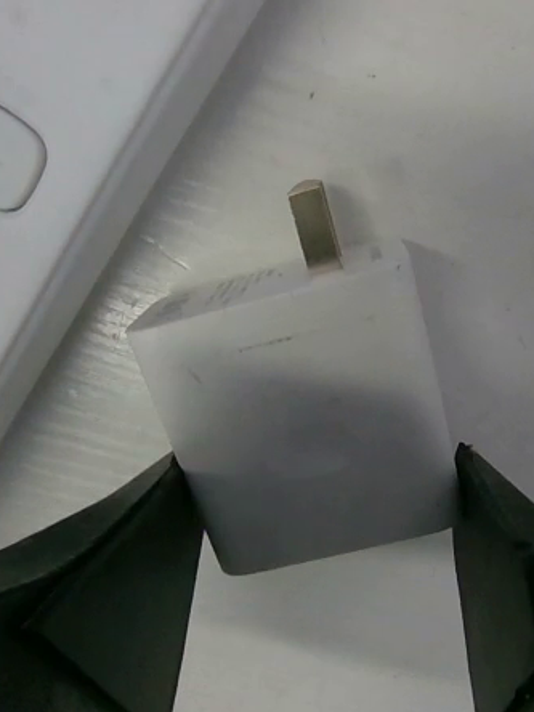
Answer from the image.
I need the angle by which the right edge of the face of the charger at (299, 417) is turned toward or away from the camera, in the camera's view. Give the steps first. Normal (right, down, forward): [-0.11, 0.32, -0.94]
Result: toward by 4°
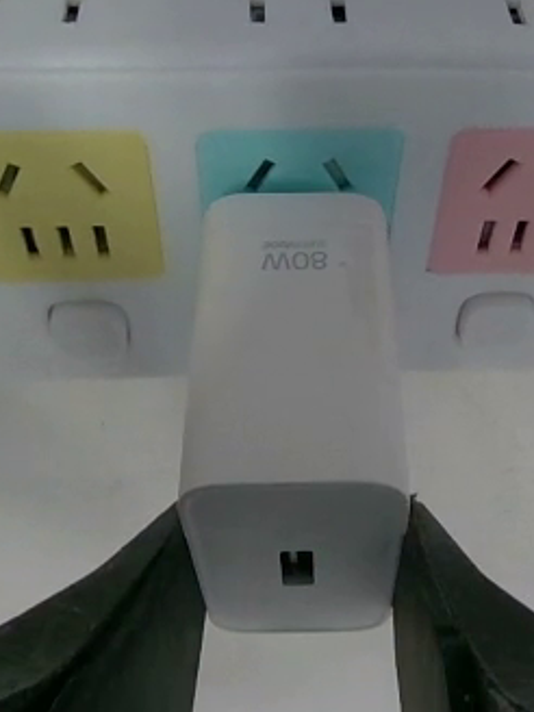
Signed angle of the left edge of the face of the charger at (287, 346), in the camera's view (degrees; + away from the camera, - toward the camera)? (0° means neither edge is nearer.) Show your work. Normal (right, down, forward): [-0.06, -0.63, -0.77]
Result: 3
